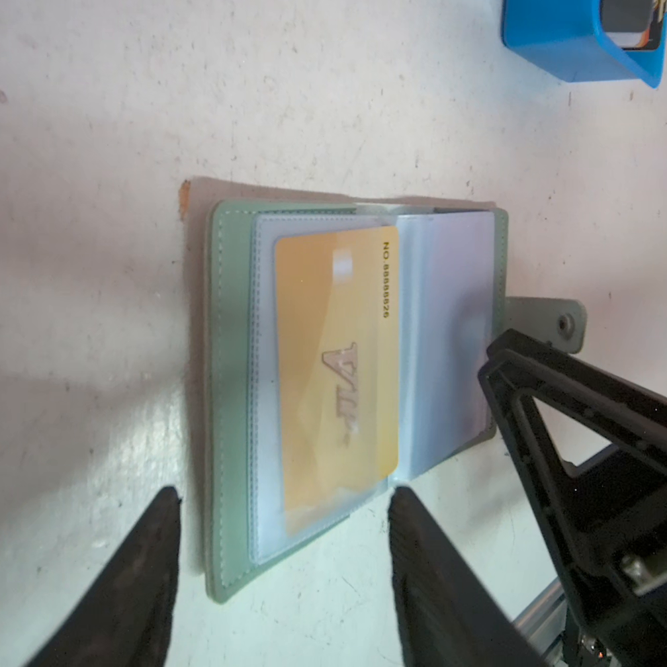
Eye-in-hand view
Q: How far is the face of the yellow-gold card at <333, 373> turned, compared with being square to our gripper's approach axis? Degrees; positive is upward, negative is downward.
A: 19
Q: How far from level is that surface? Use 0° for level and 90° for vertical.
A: 1 degree
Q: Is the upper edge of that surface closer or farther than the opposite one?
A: Closer
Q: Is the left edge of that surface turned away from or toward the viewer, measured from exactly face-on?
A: Toward
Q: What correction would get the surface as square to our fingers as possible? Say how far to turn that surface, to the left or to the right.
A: Turn it 38 degrees left
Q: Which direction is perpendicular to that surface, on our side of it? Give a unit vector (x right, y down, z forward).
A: (0.68, 0.21, -0.70)
